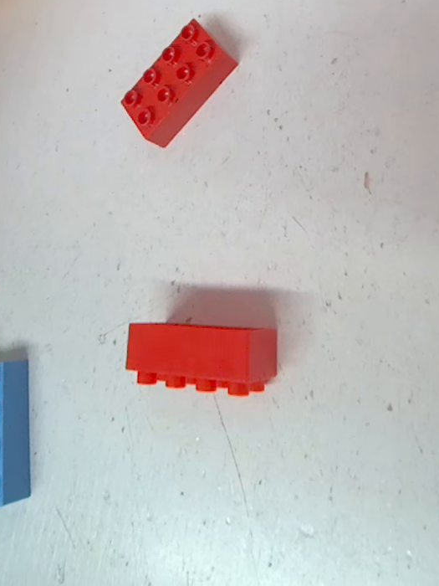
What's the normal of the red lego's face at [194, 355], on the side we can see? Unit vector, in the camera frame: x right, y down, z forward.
x=-0.47, y=-0.05, z=-0.88

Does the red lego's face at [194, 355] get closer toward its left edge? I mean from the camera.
No.

